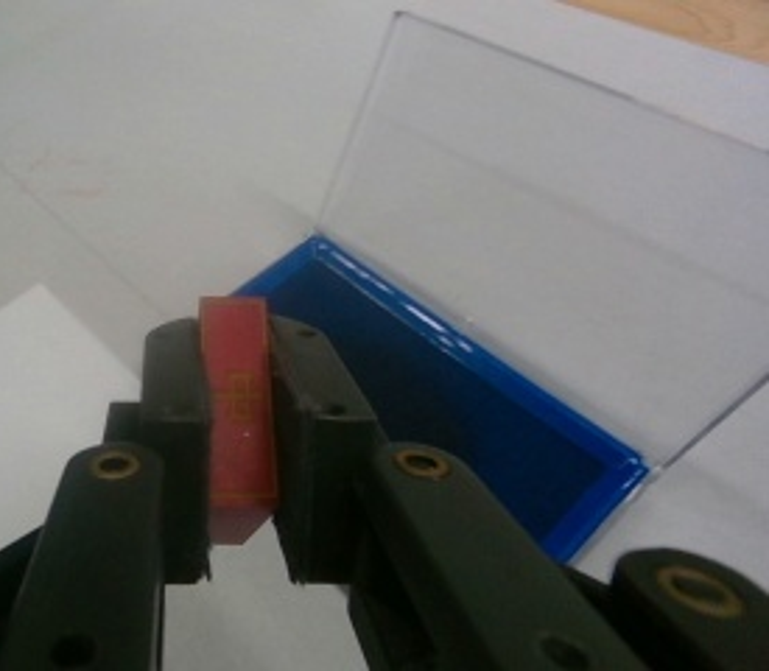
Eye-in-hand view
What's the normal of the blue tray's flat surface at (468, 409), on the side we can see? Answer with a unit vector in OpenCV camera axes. [0.13, -0.57, -0.81]
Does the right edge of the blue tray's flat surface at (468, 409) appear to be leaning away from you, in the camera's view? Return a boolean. true
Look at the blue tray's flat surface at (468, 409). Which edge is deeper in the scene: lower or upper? upper
